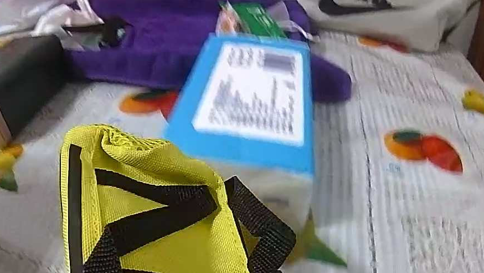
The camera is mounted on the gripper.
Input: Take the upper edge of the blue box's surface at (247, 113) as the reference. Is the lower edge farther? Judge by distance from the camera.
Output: no
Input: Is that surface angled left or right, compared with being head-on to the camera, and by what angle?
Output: 5° right
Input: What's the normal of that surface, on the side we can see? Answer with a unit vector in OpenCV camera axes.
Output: (0.05, -0.75, -0.66)
